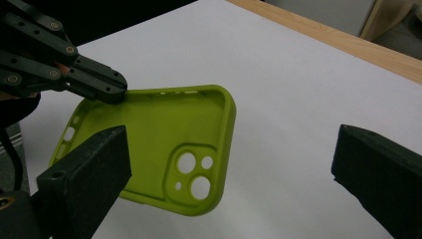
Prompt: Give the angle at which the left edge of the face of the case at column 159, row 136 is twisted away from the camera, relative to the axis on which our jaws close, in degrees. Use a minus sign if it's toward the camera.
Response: 26

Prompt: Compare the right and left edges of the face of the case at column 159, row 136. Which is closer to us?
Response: the right edge

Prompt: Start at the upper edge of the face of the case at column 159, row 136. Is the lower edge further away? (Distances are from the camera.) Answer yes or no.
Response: no

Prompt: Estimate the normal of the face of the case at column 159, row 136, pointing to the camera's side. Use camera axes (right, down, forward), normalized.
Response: [-0.43, -0.39, -0.82]

